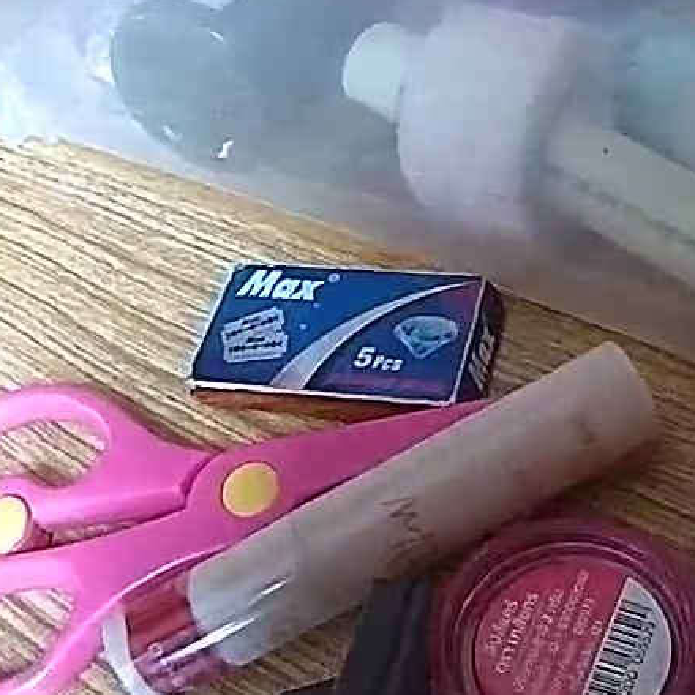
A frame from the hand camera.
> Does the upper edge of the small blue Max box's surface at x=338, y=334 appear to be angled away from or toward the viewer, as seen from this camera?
Away.
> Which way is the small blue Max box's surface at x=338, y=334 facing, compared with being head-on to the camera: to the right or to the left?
Left.
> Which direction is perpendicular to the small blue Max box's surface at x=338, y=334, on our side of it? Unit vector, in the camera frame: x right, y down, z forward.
(-0.22, -0.62, -0.75)
